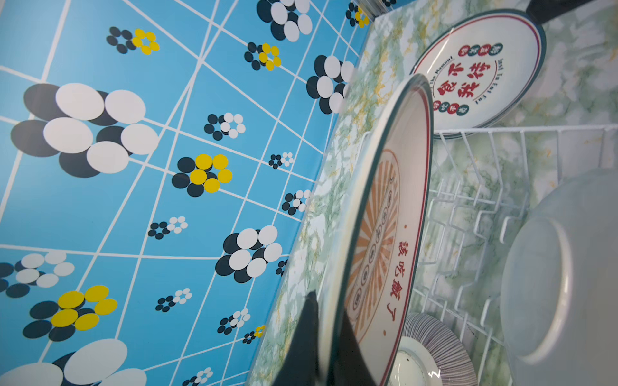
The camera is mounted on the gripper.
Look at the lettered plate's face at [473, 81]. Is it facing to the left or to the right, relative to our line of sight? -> left
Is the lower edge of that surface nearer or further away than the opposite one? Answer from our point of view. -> nearer
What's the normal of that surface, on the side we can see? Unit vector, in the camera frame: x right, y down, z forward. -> (-0.80, -0.20, -0.57)
